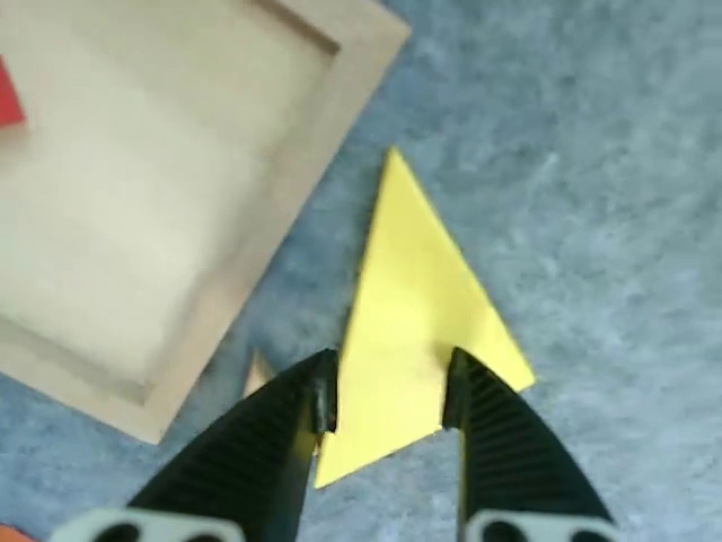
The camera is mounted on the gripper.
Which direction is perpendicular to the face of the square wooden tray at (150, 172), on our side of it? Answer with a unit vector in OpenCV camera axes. x=-0.05, y=0.39, z=-0.92
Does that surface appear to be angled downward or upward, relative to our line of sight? down
